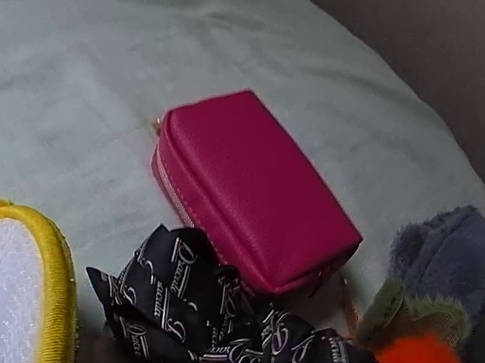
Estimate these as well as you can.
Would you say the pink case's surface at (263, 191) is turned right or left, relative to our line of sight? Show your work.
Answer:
Normal (right, down, forward): x=0.34, y=-0.56, z=-0.76
Result: right
